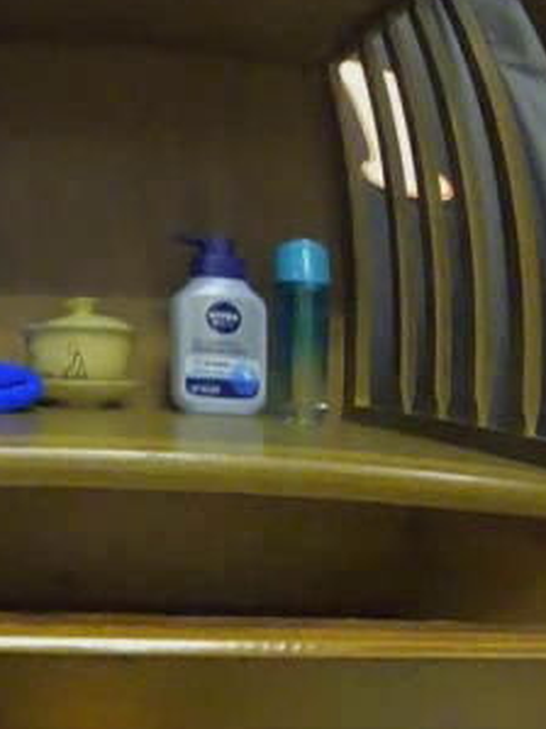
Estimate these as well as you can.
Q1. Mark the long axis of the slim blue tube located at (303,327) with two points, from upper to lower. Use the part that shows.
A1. (301,238) and (302,417)

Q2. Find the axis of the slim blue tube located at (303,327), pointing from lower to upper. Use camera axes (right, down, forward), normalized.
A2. x=0.05, y=-1.00, z=-0.02

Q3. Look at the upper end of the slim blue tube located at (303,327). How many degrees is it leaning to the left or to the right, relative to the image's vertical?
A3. 0 degrees.

